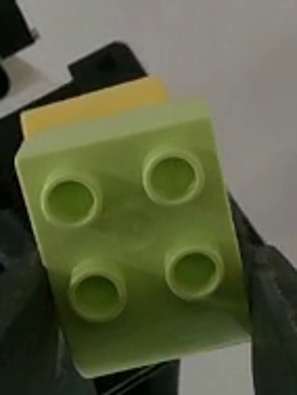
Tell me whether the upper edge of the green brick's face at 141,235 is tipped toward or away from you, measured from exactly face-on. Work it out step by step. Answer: Normal (right, down, forward): x=-0.04, y=0.24, z=-0.97
Result: Toward
